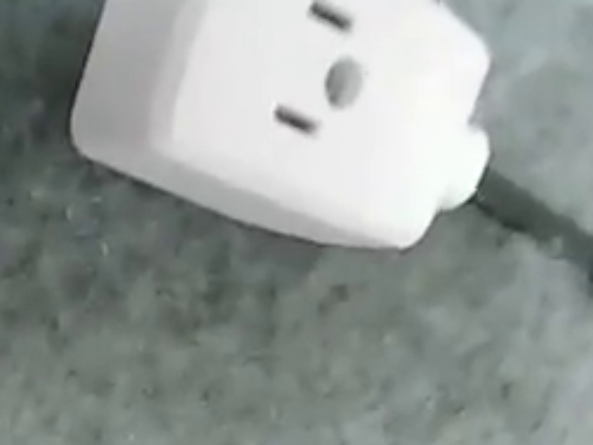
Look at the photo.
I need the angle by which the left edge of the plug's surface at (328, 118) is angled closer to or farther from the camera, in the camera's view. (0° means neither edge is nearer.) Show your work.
Normal (right, down, forward): (0.67, 0.08, -0.74)
Result: 43 deg closer to the camera
